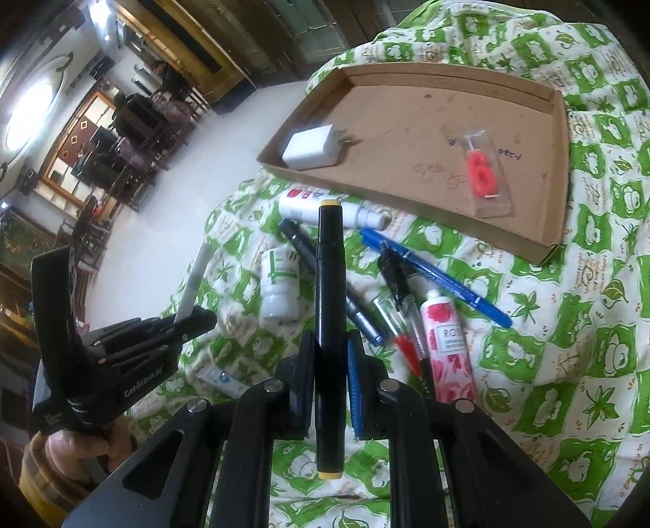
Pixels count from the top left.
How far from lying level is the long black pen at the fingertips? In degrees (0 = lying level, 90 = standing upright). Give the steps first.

Ends: upper <329, 199>; lower <331, 478>
Axis, lower to upper (right, down, forward): (0.00, -0.93, 0.36)
Up: (-0.45, -0.37, -0.81)
Result: 3°

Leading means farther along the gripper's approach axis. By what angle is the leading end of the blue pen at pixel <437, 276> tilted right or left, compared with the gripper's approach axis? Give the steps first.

Ends: left <360, 229>; right <511, 326>
Axis, right to left (right, down, forward): (-0.65, -0.49, 0.58)
Fingers: (0.01, -0.21, 0.98)
Result: Left by 45°

